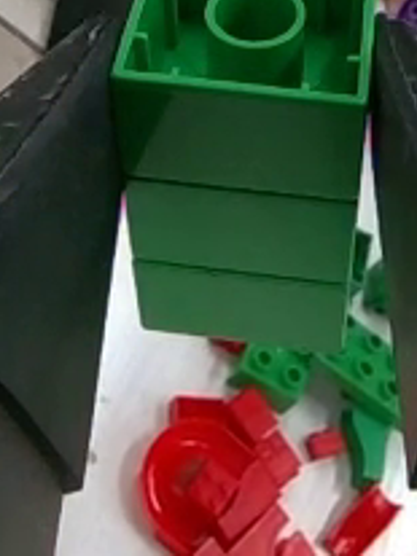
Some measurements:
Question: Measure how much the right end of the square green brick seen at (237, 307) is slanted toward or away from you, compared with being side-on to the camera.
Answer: 0°

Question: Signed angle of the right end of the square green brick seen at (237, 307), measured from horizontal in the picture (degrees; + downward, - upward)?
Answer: 7

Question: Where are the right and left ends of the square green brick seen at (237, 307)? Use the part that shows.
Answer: (345, 320) and (130, 295)

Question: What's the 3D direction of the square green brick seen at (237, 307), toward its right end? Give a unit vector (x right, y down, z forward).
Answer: (0.99, 0.12, -0.02)

